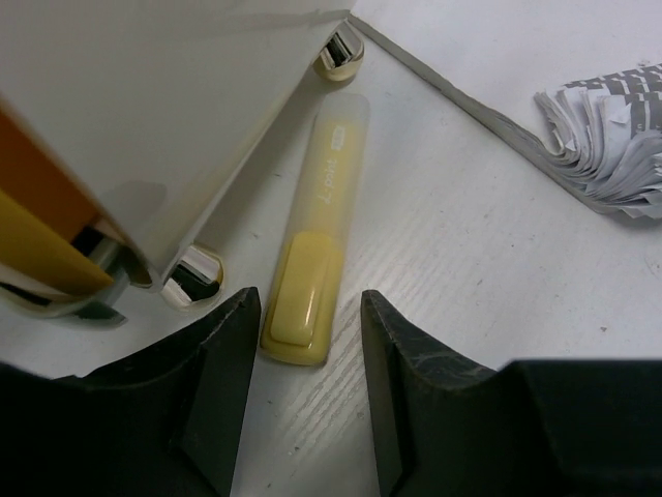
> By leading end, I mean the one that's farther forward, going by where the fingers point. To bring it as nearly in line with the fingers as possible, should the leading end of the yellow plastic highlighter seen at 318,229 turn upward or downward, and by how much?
Turn it 14° down
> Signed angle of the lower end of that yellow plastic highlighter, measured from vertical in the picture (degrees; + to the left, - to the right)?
13
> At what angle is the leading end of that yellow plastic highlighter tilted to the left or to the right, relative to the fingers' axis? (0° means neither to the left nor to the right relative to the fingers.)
11° right
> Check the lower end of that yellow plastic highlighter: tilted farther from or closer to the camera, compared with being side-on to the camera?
Closer
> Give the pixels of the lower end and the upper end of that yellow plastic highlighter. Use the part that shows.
287,362 and 350,93
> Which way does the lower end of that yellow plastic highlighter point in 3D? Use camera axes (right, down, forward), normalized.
(-0.19, 0.89, -0.43)
